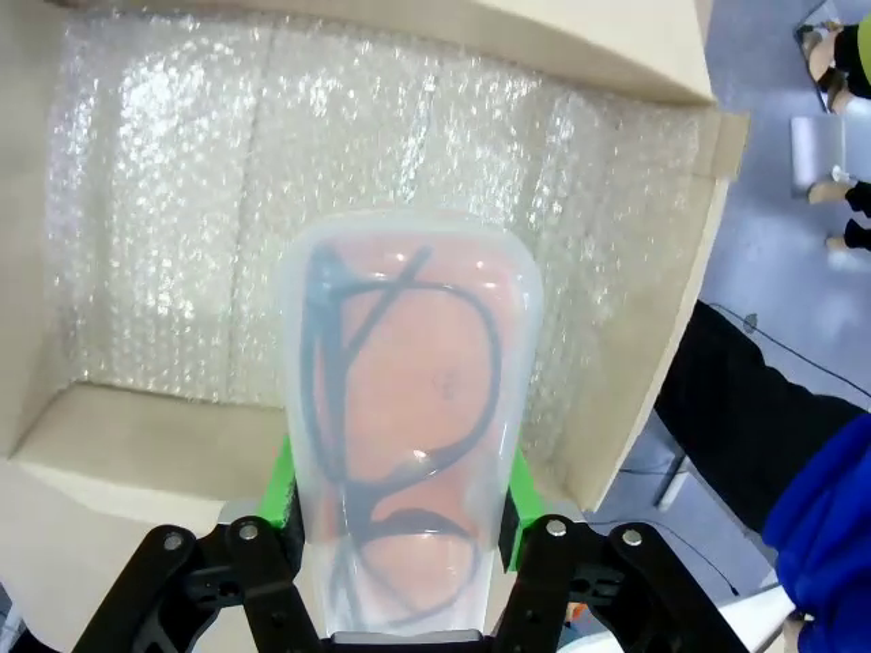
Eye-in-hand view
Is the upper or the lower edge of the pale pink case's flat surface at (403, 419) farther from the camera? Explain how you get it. Normal (right, down, forward): x=0.09, y=0.25, z=-0.97
Result: the lower edge
